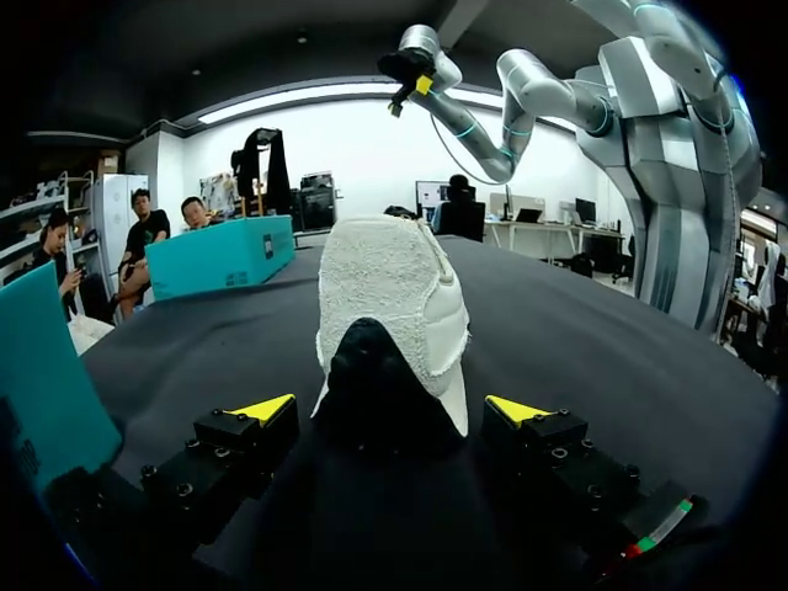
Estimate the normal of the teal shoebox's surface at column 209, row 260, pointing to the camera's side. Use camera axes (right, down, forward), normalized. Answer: [0.15, 0.31, -0.94]
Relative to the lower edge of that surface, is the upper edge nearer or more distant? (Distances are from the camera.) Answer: Nearer
